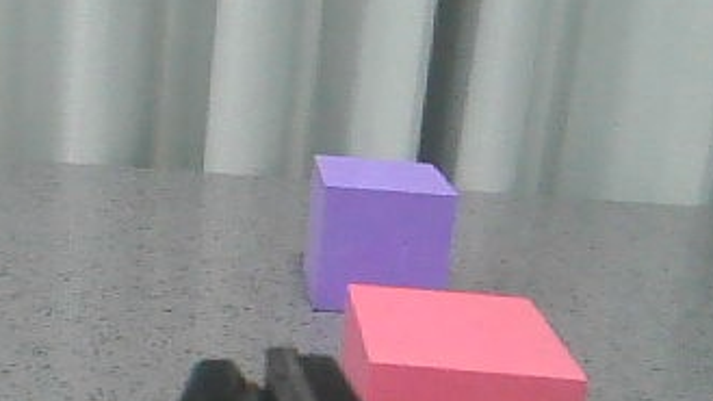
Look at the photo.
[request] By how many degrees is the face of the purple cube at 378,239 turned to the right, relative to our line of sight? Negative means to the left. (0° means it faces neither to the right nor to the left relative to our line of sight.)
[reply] 9
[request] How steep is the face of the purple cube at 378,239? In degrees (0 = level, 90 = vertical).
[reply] 89°
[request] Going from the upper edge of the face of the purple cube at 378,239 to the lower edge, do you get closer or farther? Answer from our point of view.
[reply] Farther
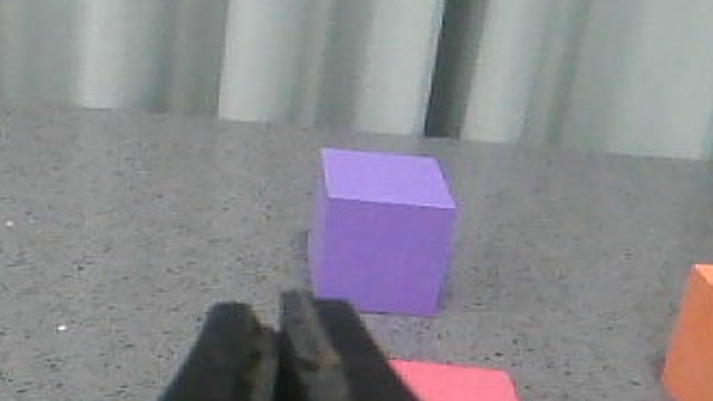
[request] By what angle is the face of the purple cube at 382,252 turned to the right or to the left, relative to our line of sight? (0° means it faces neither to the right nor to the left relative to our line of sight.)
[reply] Right by 7°
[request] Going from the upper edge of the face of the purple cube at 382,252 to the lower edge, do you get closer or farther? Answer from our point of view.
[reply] Farther
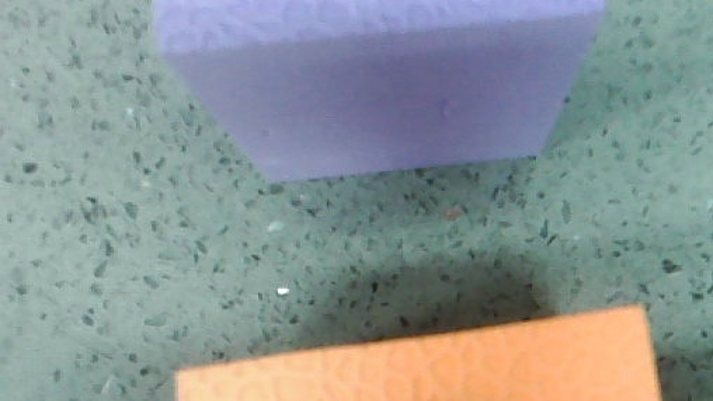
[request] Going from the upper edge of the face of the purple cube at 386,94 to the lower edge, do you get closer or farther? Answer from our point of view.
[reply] Farther
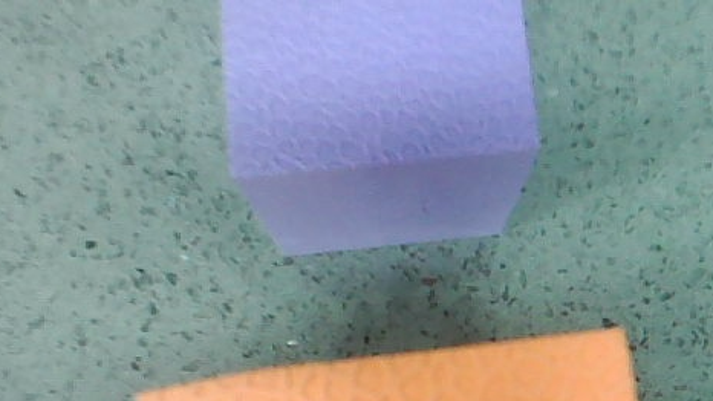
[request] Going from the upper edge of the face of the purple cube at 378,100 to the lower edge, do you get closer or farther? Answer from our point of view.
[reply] Closer
